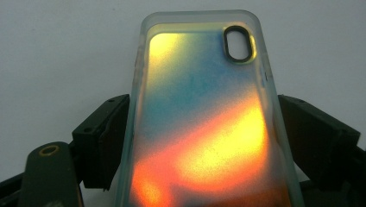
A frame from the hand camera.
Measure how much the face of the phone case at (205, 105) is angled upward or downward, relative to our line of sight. Upward by 20°
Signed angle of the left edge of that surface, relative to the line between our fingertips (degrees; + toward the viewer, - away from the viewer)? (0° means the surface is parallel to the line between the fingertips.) -2
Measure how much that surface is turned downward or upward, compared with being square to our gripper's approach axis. Upward by 38°
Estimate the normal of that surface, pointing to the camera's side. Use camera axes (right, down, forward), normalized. x=-0.03, y=-0.35, z=-0.94
